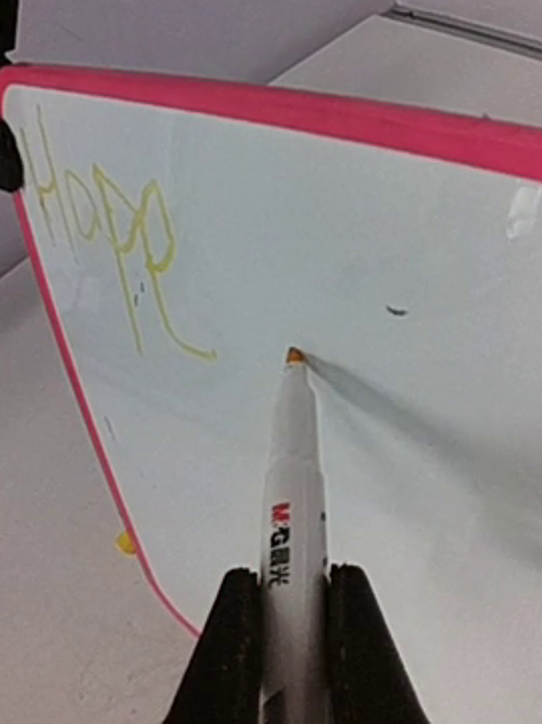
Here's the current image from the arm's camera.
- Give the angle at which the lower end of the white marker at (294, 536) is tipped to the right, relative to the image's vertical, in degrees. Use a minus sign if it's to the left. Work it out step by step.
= Ends: lower (294, 723); upper (295, 349)
Result: 0
